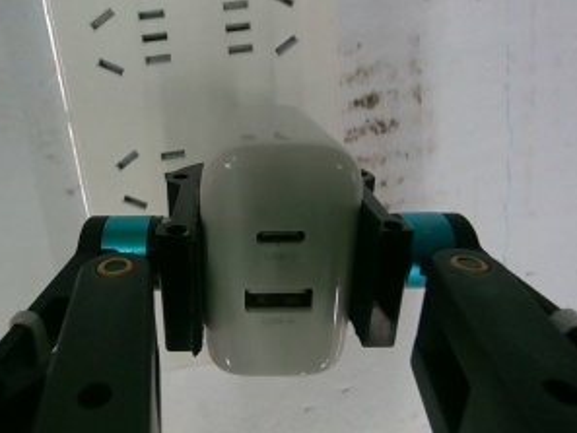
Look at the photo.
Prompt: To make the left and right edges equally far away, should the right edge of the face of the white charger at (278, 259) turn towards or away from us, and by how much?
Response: turn it towards us by 8°

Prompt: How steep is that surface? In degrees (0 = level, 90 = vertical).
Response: 8°

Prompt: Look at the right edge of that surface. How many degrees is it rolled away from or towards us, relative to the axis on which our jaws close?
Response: 0°

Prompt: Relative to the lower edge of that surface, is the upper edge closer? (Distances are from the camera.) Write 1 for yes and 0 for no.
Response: 1

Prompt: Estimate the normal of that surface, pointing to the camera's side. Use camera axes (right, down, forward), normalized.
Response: x=0.15, y=0.34, z=-0.93

